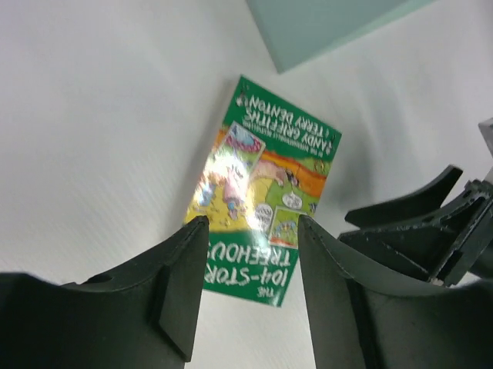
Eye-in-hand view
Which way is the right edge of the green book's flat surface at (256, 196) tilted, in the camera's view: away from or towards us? away
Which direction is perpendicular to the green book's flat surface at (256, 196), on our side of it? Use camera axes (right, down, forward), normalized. [0.39, 0.05, -0.92]
